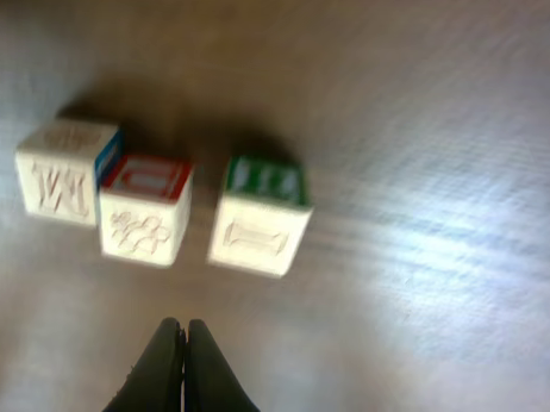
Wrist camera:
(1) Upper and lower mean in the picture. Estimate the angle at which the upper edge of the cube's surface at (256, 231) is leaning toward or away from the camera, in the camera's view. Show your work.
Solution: Normal (right, down, forward): (-0.01, 0.58, -0.81)
Result: Toward the camera by 39 degrees
